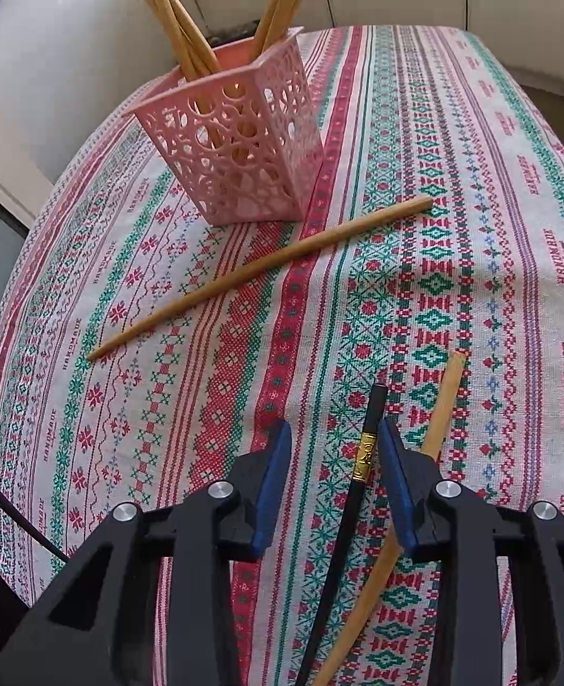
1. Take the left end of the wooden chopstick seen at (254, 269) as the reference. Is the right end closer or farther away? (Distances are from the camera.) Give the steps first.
Ends: right (432, 201); left (88, 359)
Axis, left to right (right, down, forward): x=0.91, y=-0.38, z=-0.17
Result: Closer
